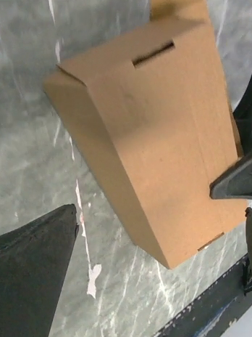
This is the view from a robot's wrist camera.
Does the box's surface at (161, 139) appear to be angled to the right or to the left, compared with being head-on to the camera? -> To the right
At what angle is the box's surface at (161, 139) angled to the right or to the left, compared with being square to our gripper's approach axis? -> 32° to the right
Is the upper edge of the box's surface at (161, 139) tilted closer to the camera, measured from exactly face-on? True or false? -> True
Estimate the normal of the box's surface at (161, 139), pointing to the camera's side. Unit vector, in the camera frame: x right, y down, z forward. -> x=0.37, y=0.41, z=-0.83
